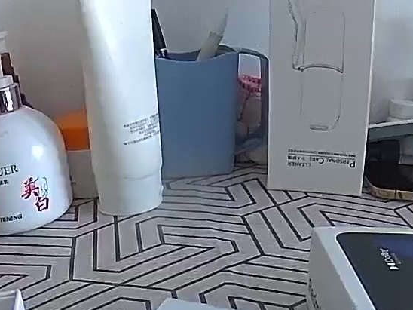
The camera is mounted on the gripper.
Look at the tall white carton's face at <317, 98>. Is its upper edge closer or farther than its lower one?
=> Closer
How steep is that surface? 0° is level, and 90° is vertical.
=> 89 degrees
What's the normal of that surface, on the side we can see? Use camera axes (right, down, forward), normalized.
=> (-0.15, 0.29, -0.94)
